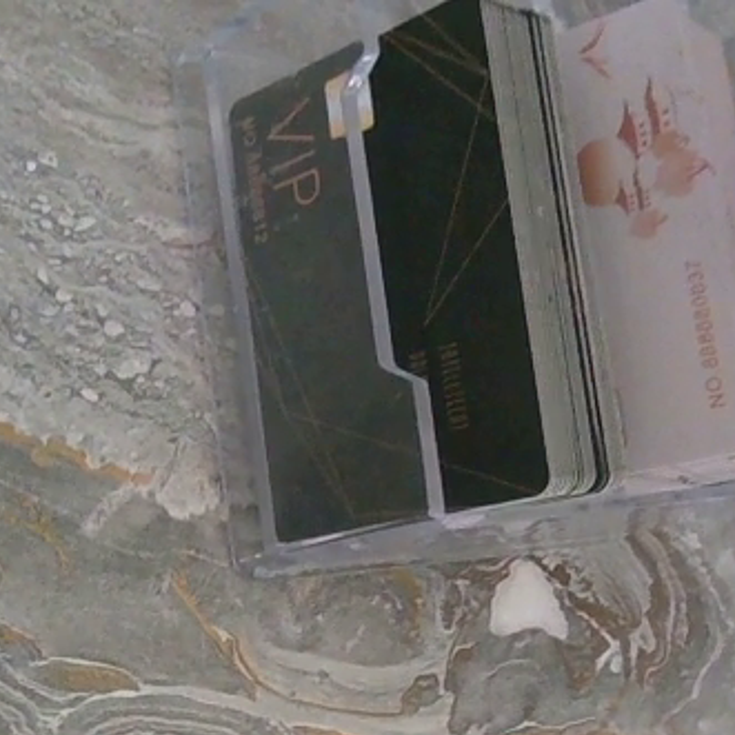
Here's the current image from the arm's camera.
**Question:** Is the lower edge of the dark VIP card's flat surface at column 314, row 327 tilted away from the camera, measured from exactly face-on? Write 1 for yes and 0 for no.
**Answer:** 0

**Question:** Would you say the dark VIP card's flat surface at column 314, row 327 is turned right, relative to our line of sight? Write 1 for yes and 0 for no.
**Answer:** 0

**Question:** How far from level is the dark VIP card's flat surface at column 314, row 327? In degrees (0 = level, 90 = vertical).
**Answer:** 68 degrees.

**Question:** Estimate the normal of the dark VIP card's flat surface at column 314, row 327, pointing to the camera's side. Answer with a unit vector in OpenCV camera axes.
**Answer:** x=-0.67, y=-0.14, z=-0.73

